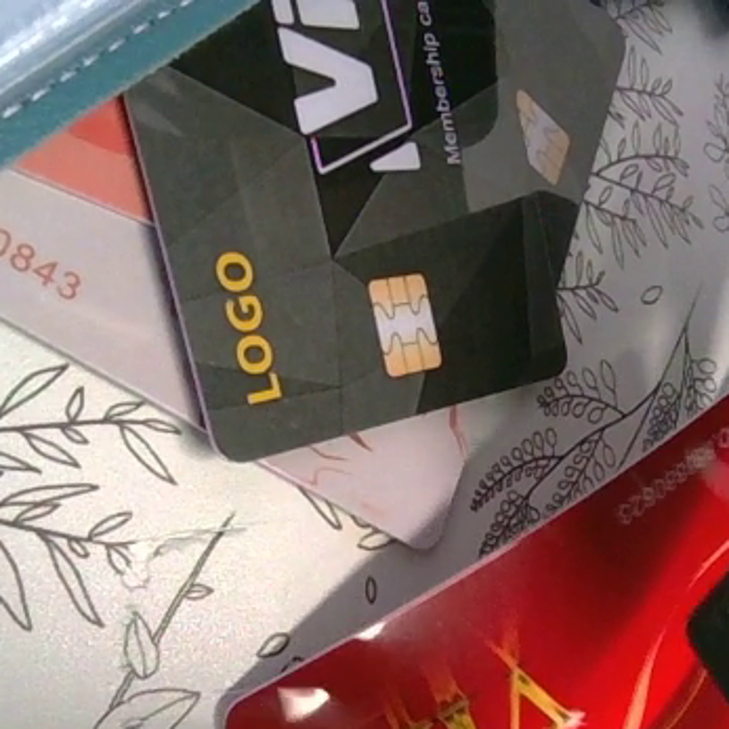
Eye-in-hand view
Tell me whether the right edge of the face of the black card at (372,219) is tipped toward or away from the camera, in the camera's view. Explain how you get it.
Normal (right, down, forward): x=0.60, y=-0.12, z=-0.79
Result: Away
